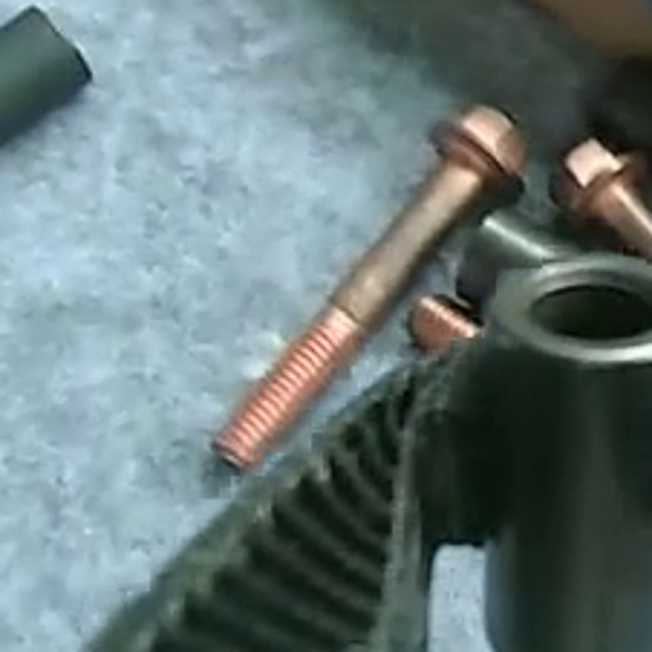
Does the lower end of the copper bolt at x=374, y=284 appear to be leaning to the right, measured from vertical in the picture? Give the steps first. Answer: Ends: lower x=229, y=465; upper x=508, y=117
Result: no
